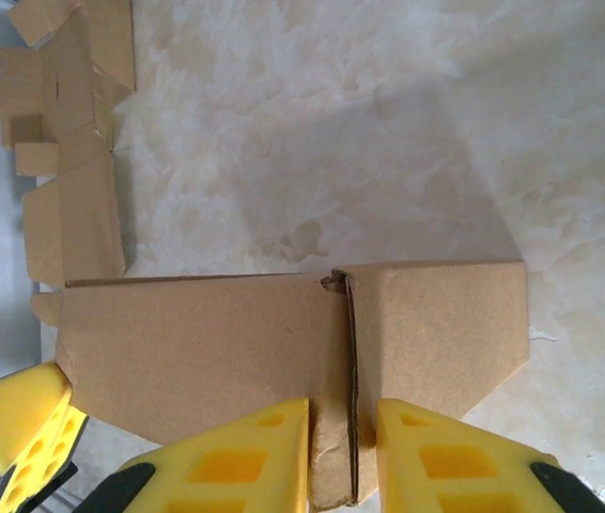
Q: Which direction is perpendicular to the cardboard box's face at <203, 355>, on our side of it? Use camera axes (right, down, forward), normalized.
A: (-0.67, -0.02, -0.74)
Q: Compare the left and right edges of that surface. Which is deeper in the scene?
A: Left.
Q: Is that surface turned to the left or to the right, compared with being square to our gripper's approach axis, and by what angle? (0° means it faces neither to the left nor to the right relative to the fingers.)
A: 40° left.
